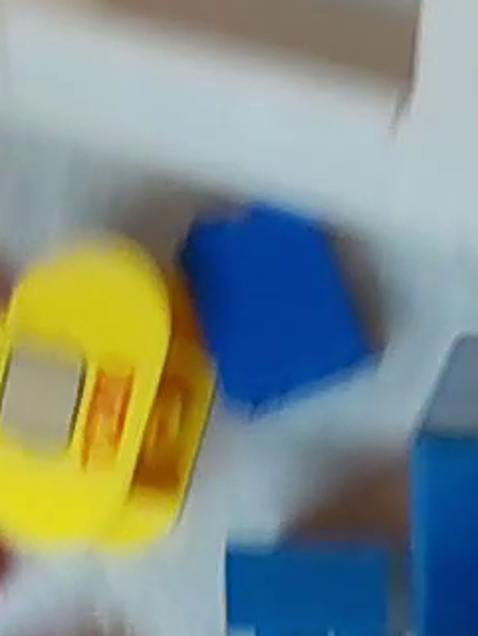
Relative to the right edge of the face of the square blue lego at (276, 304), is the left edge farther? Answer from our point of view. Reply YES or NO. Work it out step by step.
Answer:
Normal (right, down, forward): x=-0.34, y=-0.18, z=-0.92
Result: YES
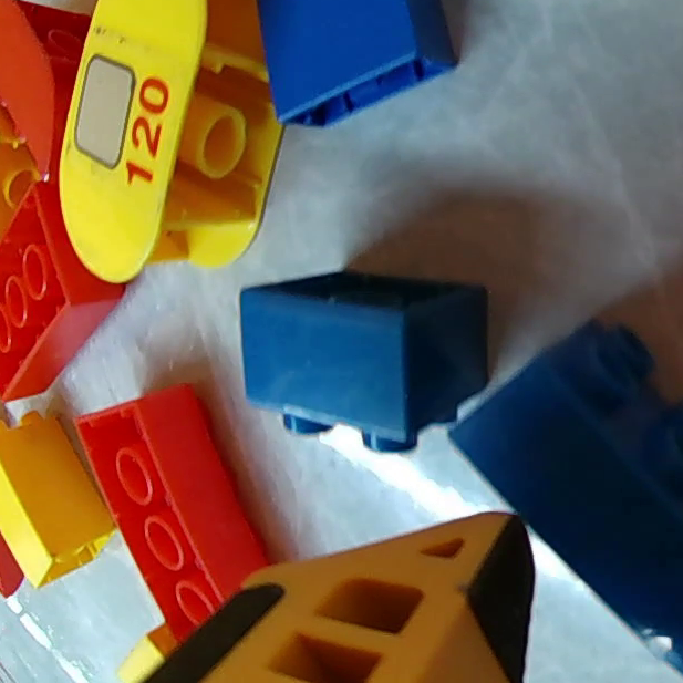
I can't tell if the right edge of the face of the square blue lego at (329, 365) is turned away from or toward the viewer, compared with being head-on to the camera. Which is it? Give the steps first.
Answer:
Normal (right, down, forward): x=-0.54, y=0.17, z=-0.82
Result: toward
